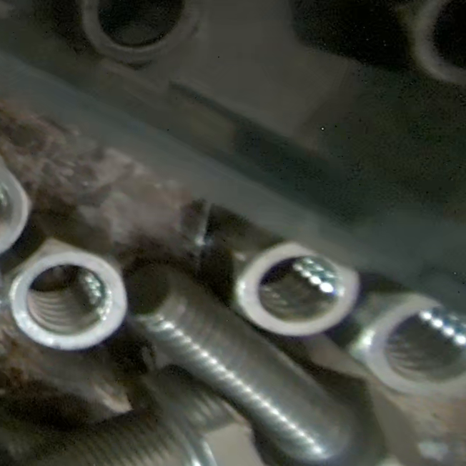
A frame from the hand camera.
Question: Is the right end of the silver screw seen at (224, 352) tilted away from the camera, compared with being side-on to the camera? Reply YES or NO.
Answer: YES

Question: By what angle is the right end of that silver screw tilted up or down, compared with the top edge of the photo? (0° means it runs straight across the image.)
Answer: down by 40 deg

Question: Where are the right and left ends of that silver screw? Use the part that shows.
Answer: (349, 455) and (131, 273)

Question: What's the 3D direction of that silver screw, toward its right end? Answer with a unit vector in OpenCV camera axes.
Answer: x=0.62, y=0.56, z=0.56

